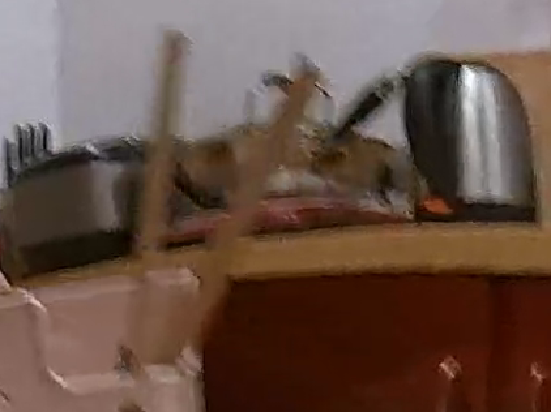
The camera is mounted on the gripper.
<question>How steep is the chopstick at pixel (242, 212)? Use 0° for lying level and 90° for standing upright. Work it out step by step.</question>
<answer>Ends: lower (181, 362); upper (310, 67)
Axis, upper to lower (right, down, forward): x=-0.38, y=0.92, z=0.05
Up: x=-0.05, y=-0.99, z=0.10
Result: 63°</answer>
